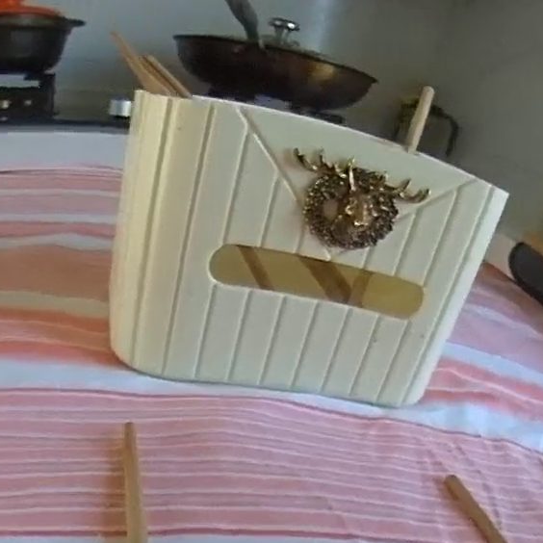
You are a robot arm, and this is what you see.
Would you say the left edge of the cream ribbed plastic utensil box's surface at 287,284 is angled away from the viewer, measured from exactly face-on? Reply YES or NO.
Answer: NO
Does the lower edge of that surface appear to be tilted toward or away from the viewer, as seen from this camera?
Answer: Away
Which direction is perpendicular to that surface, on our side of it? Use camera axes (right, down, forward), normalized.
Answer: [0.21, 0.34, -0.92]
